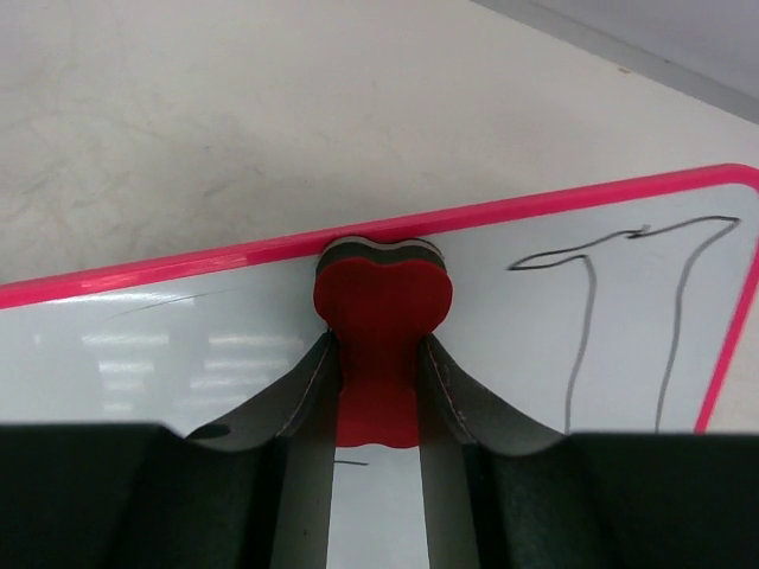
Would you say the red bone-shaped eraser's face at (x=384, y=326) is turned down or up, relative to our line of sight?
Down.
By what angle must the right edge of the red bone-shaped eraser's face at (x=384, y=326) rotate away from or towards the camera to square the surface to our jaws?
Turn it 3 degrees towards the camera.
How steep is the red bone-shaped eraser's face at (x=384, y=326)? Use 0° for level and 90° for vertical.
29 degrees.
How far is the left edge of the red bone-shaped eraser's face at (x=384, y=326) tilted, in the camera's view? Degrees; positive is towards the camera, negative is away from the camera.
4
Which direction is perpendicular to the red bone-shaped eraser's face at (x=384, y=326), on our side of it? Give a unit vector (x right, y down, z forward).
(0.05, 0.40, -0.91)
